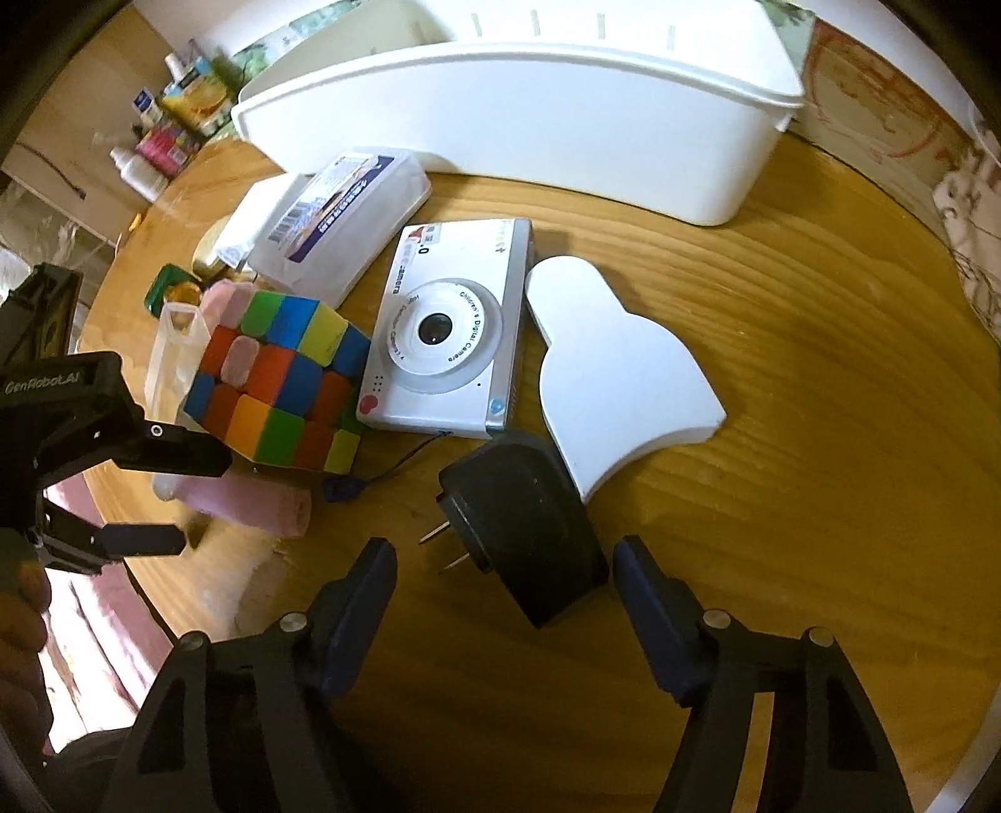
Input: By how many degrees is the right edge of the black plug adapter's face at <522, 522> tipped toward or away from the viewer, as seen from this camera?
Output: toward by 4 degrees
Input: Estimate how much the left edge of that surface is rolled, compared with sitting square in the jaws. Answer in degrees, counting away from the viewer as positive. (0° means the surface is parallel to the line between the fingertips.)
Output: 6
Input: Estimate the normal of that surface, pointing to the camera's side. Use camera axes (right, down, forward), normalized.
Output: [-0.12, -0.28, -0.95]
